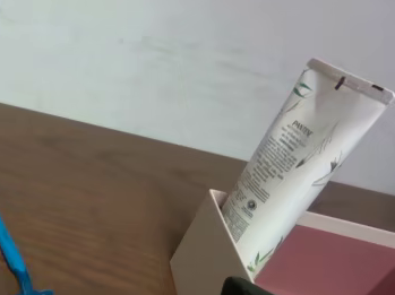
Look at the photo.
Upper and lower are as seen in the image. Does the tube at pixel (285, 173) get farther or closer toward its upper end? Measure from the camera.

Closer

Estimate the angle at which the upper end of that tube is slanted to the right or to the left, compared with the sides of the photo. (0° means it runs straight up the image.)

33 degrees right

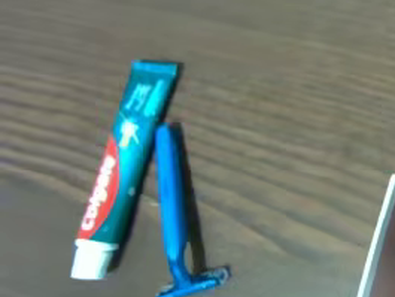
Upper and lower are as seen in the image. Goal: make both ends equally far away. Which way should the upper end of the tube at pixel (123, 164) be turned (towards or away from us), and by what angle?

Turn it 8 degrees towards us

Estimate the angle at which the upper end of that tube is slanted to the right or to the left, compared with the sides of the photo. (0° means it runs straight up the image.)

17 degrees right

